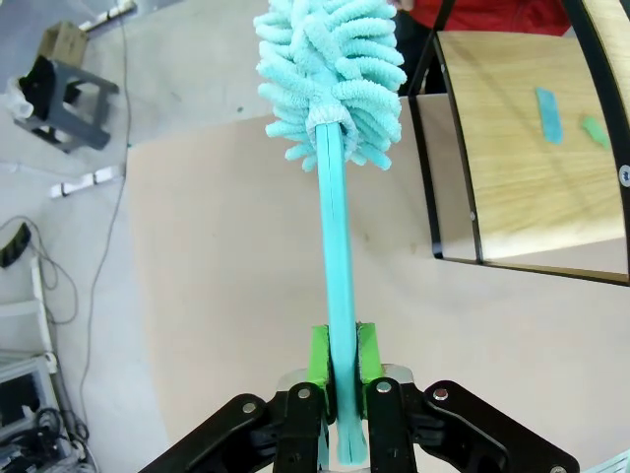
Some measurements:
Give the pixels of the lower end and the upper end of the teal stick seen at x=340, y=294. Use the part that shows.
x=351, y=465 and x=327, y=123
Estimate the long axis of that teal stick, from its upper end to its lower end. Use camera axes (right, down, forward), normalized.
[0.07, 0.99, -0.08]
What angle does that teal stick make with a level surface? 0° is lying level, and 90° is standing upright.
3 deg
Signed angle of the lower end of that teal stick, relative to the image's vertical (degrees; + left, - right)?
-4
